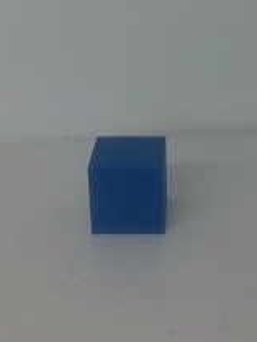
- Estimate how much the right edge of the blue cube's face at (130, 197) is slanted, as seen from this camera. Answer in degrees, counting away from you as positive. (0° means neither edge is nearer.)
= -4
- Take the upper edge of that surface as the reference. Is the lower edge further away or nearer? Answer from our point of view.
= further away
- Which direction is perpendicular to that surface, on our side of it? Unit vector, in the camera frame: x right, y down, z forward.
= x=-0.06, y=0.53, z=-0.84
